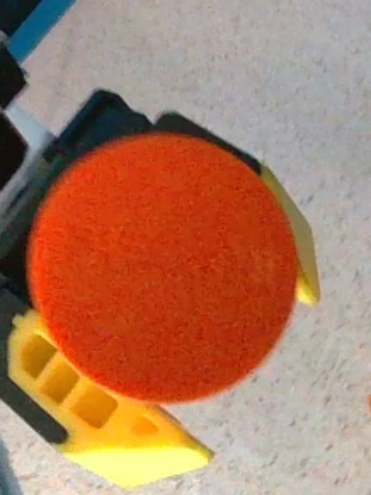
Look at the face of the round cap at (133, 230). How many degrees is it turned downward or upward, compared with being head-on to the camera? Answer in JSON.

{"direction": "up", "degrees": 11}

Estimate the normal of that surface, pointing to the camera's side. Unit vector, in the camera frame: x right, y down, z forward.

x=0.01, y=-0.17, z=-0.98

